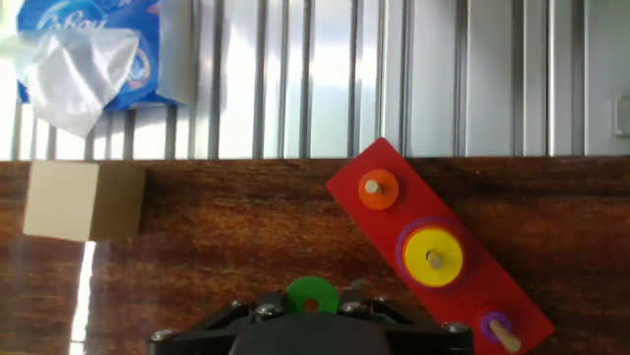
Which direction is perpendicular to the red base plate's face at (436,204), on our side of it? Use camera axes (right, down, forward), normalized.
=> [-0.21, -0.02, -0.98]
